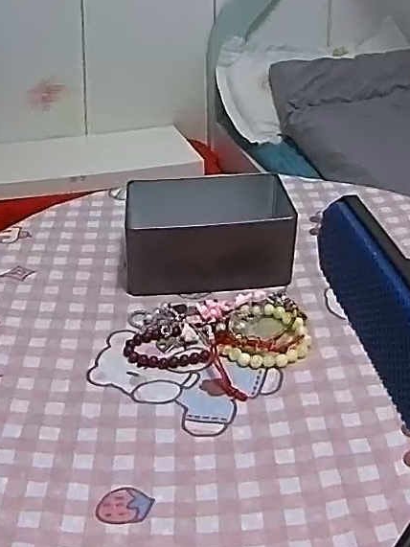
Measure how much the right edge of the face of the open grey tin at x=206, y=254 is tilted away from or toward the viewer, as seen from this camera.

8° away from the viewer

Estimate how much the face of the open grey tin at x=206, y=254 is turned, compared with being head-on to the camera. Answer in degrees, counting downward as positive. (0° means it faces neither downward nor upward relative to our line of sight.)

32

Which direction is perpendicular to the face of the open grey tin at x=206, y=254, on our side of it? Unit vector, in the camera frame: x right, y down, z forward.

[0.11, 0.55, -0.83]

